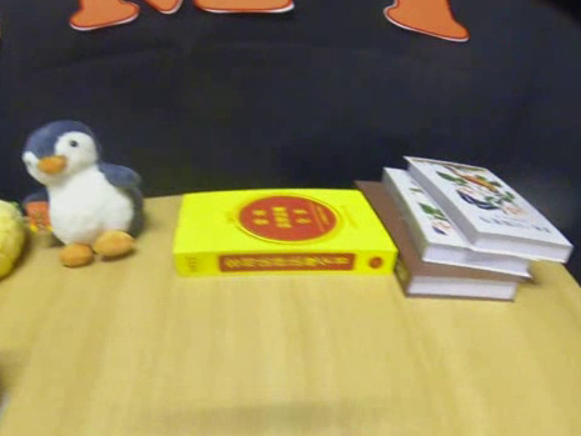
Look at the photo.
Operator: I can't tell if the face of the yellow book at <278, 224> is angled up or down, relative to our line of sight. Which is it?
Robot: up
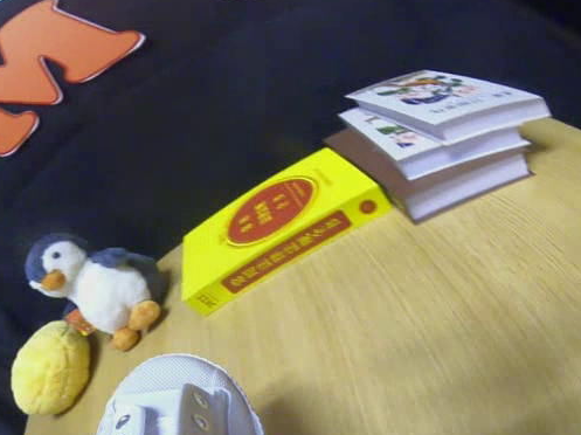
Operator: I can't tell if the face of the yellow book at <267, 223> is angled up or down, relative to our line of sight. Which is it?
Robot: up
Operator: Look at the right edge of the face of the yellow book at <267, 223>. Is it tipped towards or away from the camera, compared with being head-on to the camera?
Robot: towards
